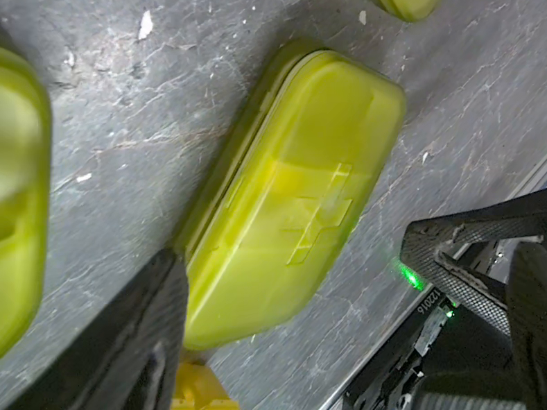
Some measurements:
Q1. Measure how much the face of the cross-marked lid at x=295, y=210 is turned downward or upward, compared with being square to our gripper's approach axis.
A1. 0 degrees.

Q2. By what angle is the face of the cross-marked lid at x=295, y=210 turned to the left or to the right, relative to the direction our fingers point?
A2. 43 degrees to the right.

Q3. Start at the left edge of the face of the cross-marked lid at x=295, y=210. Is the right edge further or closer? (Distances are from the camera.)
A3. Further.

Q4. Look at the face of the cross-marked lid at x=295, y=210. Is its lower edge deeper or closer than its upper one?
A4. Deeper.

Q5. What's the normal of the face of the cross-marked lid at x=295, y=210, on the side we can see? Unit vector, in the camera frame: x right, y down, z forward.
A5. (0.59, 0.56, -0.58)

